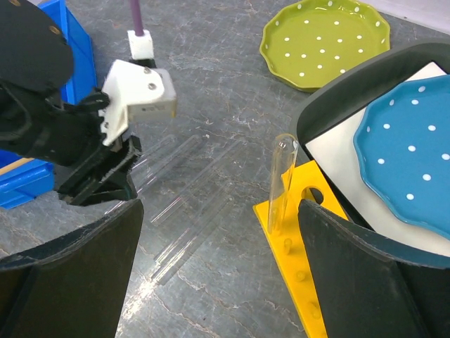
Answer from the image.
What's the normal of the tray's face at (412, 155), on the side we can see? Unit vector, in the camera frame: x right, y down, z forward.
[-0.24, -0.41, -0.88]
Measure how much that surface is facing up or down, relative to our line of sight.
Up by 28°
